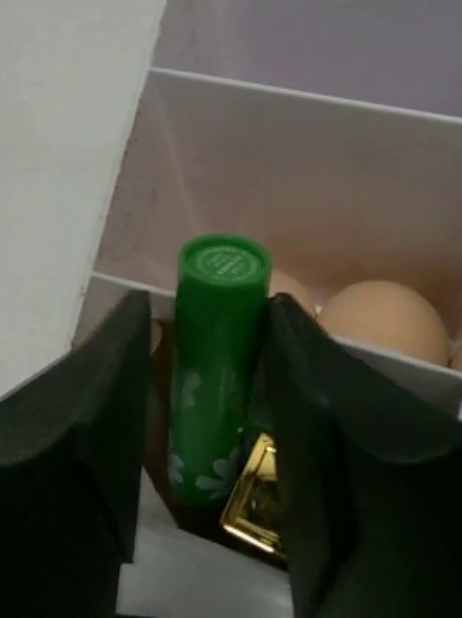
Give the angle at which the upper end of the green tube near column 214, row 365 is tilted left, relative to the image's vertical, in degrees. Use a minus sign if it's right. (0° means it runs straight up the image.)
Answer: -5
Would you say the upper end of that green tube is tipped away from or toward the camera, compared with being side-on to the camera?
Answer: Toward
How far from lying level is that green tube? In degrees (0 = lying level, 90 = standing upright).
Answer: 53°
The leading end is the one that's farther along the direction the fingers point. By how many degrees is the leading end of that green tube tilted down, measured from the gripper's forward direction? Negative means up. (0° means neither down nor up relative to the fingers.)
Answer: -62
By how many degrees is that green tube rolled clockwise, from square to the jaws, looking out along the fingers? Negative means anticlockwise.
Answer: 5
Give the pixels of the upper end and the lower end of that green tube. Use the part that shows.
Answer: column 225, row 234 and column 201, row 506
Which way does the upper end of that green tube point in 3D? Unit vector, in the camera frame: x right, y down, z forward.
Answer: x=0.09, y=-0.88, z=-0.47
